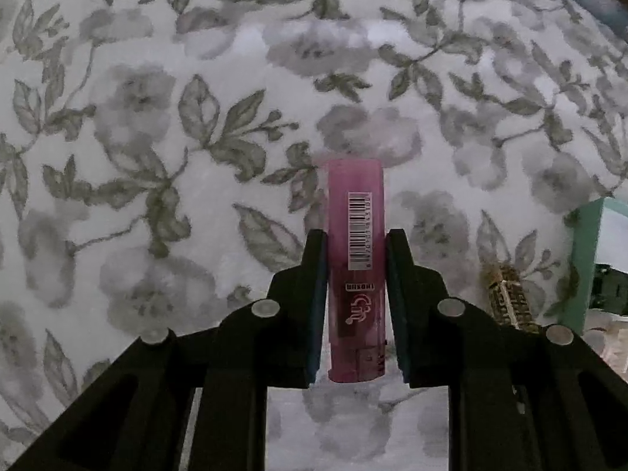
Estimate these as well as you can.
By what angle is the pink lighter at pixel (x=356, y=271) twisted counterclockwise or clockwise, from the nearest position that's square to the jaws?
CCW by 2°
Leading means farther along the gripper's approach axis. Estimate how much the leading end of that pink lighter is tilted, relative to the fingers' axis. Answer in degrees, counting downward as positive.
-59
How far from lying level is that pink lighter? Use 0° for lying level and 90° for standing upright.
6°
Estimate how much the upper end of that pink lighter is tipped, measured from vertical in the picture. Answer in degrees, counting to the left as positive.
1
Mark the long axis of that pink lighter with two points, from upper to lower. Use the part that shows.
(x=353, y=158) and (x=358, y=383)
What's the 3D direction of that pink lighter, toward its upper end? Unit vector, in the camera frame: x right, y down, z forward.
(-0.01, -1.00, 0.02)
